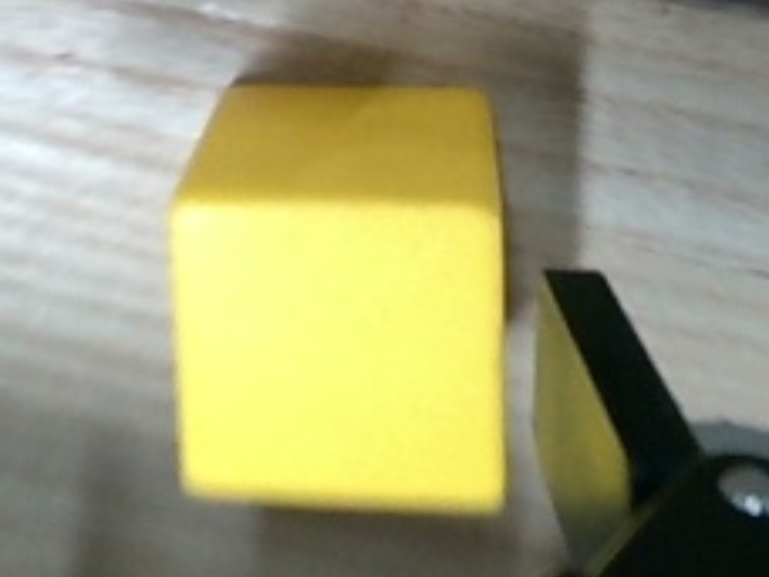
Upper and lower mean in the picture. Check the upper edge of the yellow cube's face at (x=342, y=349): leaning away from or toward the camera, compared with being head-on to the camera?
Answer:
toward the camera
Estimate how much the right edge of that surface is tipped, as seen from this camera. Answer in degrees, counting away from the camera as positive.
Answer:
-6
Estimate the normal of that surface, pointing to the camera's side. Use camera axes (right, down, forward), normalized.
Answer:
[-0.06, 0.45, -0.89]
